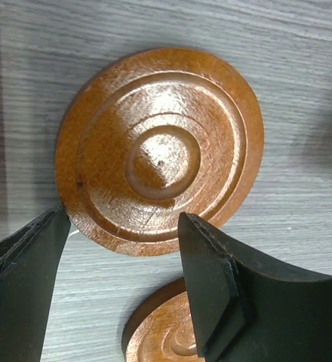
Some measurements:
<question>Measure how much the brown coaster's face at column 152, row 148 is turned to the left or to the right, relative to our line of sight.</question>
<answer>right by 19 degrees</answer>
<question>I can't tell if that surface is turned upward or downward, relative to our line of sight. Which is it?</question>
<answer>down</answer>
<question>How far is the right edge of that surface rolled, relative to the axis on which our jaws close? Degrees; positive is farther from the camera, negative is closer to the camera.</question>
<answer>13</answer>
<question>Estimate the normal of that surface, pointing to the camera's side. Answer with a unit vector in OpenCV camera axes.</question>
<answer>(0.35, 0.38, -0.86)</answer>
